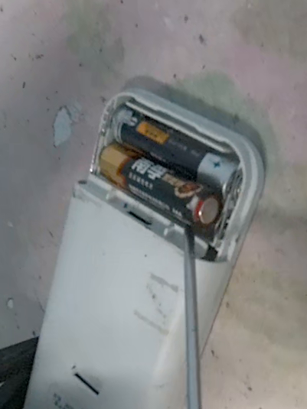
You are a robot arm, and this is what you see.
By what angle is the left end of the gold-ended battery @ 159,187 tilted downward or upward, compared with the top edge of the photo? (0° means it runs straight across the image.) 29° up.
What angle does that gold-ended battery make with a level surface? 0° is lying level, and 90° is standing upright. 2°.
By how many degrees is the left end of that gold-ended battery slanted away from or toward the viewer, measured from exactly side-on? 35° away.
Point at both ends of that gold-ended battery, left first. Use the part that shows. 99,153 and 217,219
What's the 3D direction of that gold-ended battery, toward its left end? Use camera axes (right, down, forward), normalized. [-0.73, -0.39, 0.56]
